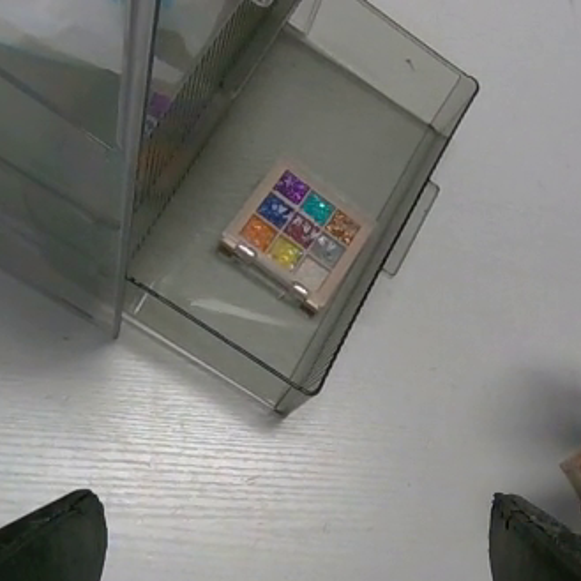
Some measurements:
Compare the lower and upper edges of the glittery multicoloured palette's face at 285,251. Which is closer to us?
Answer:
lower
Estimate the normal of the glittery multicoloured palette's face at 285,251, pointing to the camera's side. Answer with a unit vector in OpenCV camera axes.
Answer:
x=0.33, y=-0.34, z=-0.88
